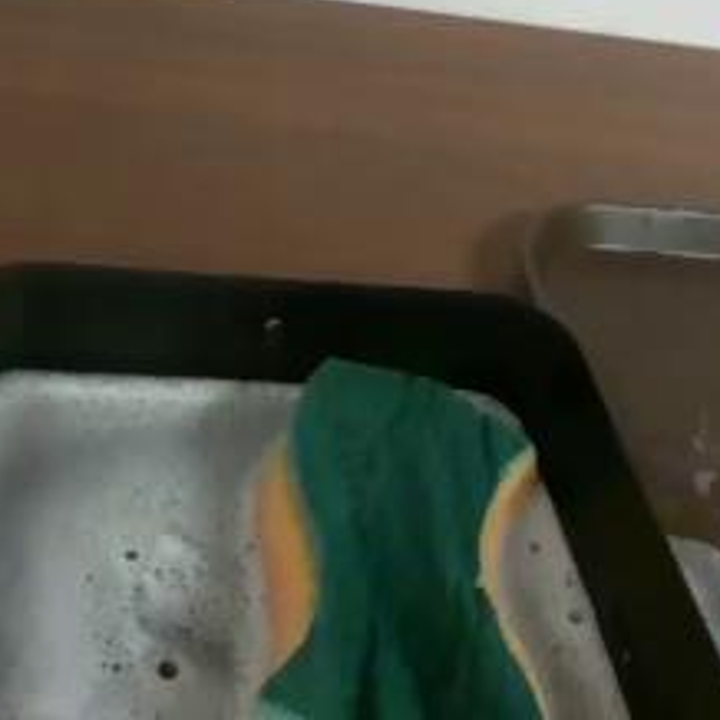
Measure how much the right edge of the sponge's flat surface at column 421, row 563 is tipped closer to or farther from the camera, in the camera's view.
farther by 8 degrees
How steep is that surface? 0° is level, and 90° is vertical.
6 degrees
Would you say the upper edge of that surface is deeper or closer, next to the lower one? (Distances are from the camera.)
deeper
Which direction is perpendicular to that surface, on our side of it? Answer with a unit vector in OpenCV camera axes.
x=0.07, y=-0.73, z=-0.68
